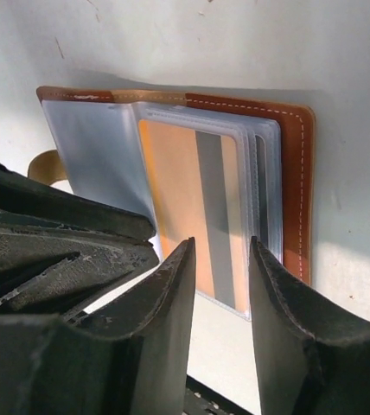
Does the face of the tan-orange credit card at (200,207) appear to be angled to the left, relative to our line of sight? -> Yes
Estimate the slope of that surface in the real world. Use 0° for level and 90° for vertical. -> 2 deg
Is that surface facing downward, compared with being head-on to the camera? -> Yes
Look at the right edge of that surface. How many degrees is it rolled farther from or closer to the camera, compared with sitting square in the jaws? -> 38 deg closer to the camera
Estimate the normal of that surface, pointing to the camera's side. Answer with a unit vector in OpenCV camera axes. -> [-0.68, 0.43, -0.59]
